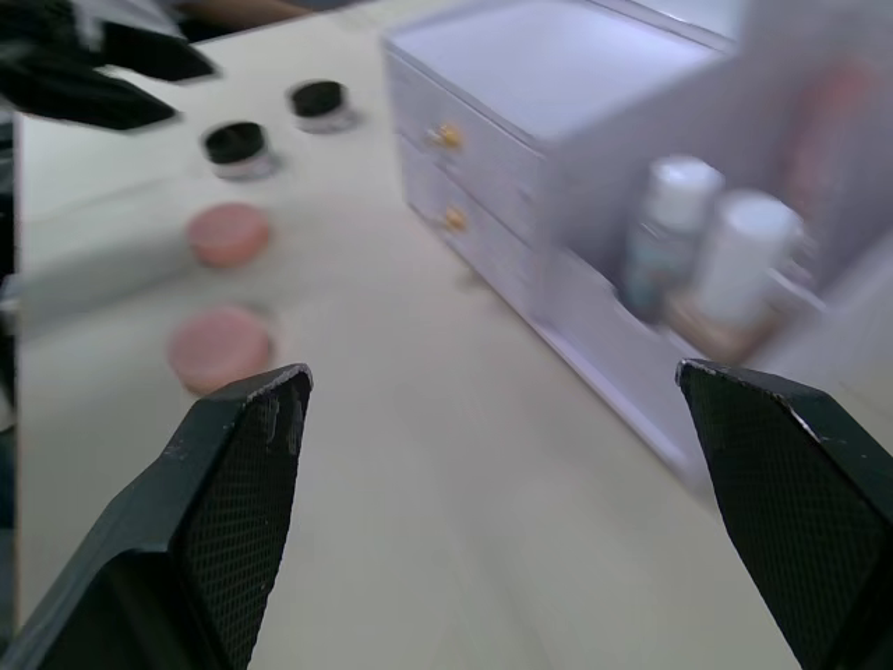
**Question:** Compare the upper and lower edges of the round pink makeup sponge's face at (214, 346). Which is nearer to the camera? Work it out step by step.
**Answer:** Normal (right, down, forward): (-0.05, -0.66, -0.75)
Result: Lower.

